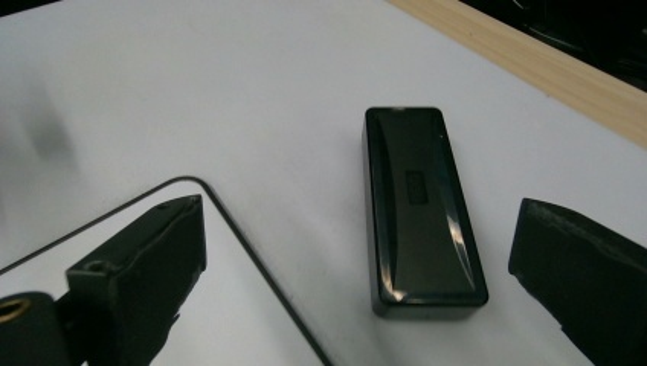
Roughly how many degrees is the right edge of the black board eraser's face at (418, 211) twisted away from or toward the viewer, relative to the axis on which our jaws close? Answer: toward the viewer by 2 degrees
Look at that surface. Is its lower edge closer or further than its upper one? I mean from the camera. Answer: closer
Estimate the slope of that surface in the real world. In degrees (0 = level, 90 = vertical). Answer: 2 degrees
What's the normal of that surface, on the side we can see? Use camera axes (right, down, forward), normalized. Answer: x=-0.03, y=-0.54, z=-0.84
